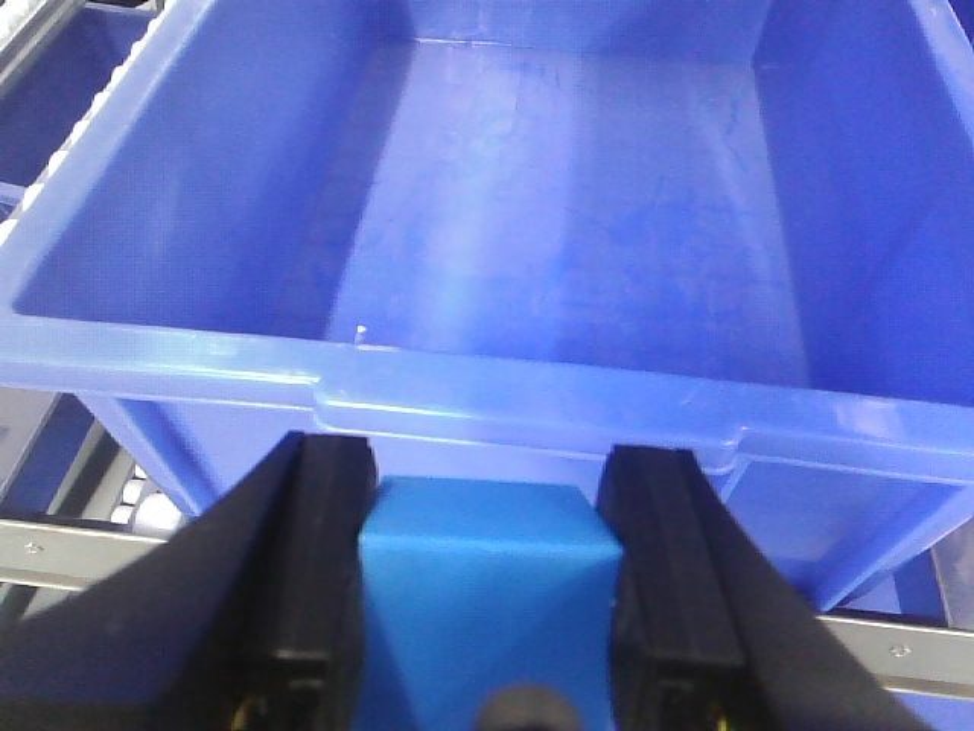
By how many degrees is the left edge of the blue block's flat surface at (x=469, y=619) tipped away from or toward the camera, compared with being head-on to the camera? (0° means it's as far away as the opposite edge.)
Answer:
6° toward
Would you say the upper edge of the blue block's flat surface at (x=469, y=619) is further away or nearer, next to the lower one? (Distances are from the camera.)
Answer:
Nearer
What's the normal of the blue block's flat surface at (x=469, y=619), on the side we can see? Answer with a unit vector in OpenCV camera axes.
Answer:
x=0.10, y=0.35, z=-0.93
